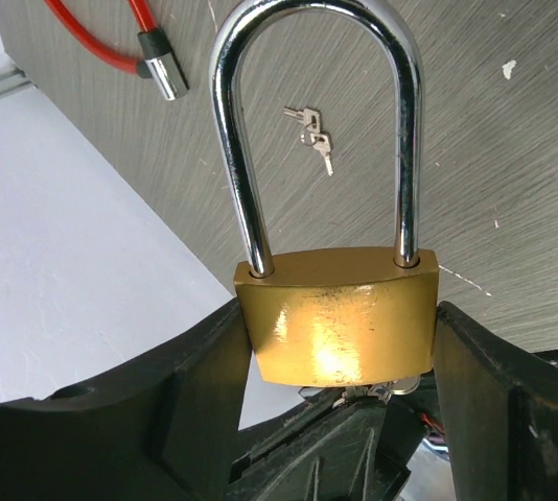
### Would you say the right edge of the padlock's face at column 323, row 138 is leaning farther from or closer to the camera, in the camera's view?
closer

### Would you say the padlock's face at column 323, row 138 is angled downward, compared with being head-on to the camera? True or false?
true

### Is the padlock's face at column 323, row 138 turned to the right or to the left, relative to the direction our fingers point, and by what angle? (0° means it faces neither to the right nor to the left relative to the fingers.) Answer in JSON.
{"direction": "left", "degrees": 36}

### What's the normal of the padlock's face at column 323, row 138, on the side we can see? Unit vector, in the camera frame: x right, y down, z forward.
(-0.67, 0.60, -0.45)

